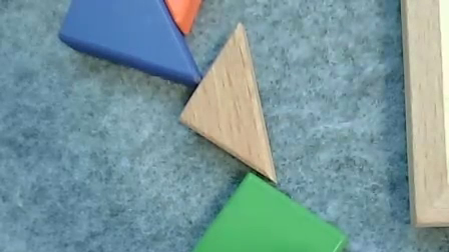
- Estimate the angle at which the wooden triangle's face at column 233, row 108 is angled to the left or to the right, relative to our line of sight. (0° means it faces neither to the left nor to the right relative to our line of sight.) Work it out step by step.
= Normal (right, down, forward): x=-0.25, y=-0.28, z=-0.93
Result: 14 deg left.
